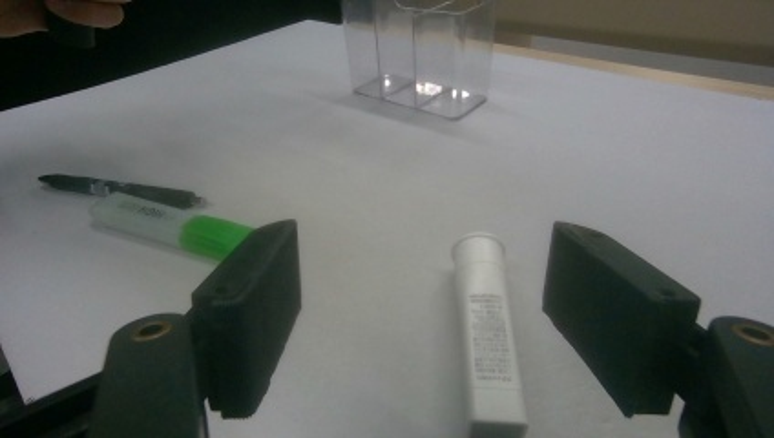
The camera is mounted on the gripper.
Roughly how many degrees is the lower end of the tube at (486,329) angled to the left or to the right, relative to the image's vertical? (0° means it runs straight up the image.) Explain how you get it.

Ends: lower (500,437); upper (474,235)
Result: 7 degrees right

